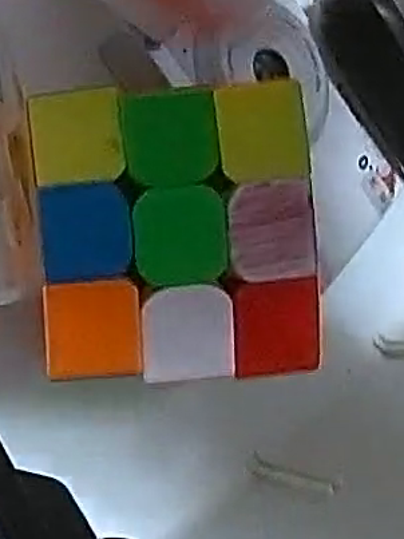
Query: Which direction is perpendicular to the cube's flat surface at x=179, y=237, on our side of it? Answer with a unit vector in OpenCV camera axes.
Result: [0.12, 0.06, -0.99]
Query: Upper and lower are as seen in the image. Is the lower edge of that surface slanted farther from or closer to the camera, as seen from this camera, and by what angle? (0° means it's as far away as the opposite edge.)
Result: 1 degree farther
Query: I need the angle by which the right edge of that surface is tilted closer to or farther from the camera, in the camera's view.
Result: 5 degrees farther
